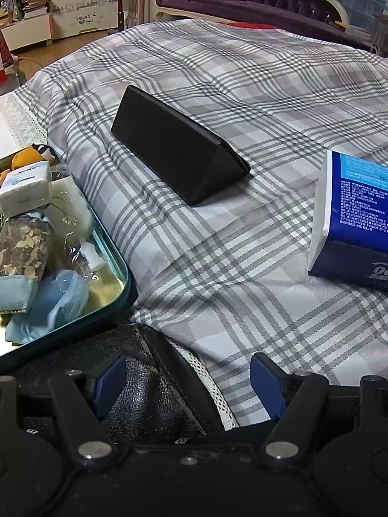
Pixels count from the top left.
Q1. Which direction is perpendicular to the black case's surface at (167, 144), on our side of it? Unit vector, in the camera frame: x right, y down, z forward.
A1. x=-0.69, y=0.13, z=-0.71

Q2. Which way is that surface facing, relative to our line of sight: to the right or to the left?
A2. Left.

